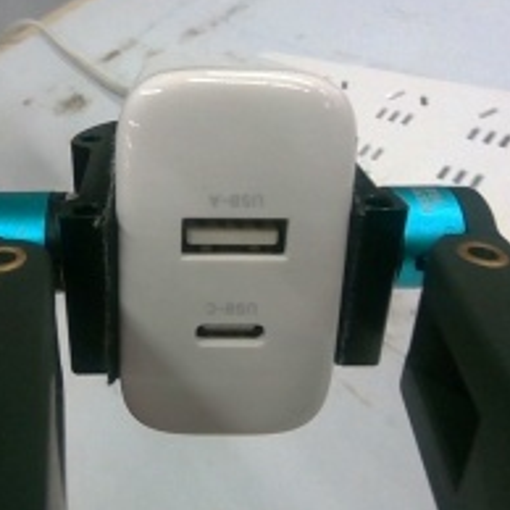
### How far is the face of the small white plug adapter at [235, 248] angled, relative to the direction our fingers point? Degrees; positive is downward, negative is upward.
-3

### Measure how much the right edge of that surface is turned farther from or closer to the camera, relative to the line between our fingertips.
Closer to the camera by 2°

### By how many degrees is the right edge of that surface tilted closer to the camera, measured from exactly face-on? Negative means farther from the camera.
-5

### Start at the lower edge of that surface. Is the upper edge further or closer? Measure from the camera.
Closer

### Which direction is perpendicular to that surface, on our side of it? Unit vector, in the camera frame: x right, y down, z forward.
(0.12, 0.35, -0.93)

